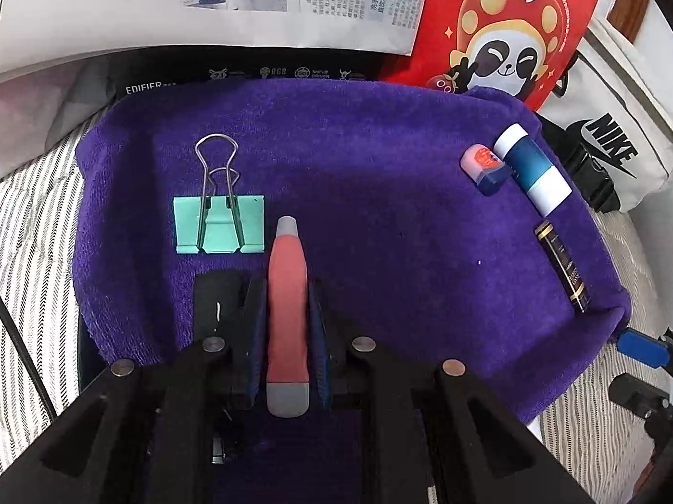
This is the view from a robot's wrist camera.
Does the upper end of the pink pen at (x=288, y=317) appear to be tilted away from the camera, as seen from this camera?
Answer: yep
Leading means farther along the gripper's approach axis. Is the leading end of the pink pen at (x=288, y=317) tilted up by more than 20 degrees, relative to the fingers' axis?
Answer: yep
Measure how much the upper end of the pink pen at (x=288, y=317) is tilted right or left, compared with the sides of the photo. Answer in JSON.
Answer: {"direction": "none", "degrees": 0}
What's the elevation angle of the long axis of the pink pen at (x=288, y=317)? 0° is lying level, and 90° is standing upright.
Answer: 1 degree
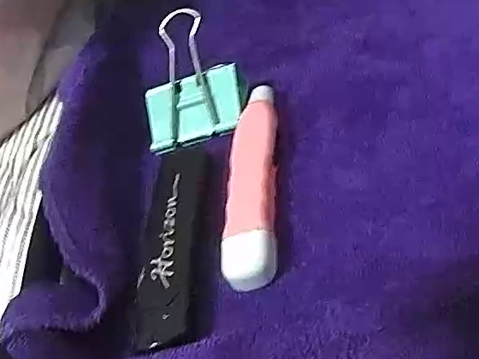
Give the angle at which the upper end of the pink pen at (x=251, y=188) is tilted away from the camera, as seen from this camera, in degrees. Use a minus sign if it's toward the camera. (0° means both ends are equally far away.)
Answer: 44
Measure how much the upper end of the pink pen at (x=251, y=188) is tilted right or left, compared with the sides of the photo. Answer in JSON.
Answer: {"direction": "right", "degrees": 4}
